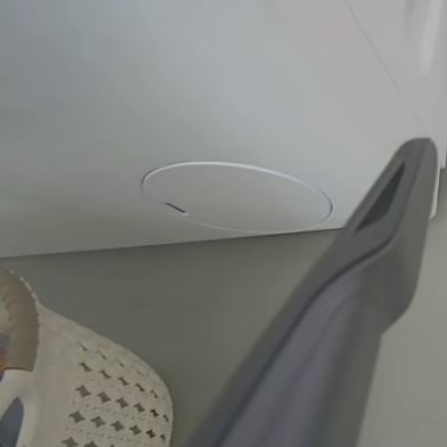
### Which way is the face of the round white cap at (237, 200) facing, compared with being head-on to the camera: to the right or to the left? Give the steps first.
Normal (right, down, forward): (-0.21, 0.91, -0.35)
Result: Left

